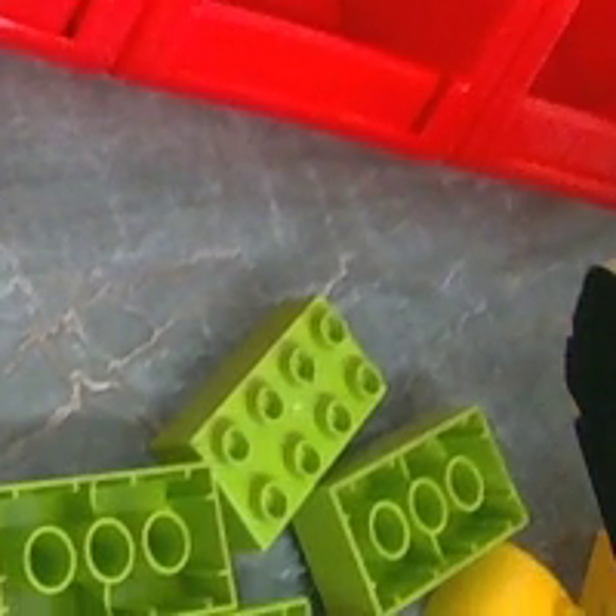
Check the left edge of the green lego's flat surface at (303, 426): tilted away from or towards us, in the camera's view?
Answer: Towards
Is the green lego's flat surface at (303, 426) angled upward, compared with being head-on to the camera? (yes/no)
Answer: Yes
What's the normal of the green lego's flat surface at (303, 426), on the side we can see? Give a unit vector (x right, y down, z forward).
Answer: [0.64, -0.21, -0.74]
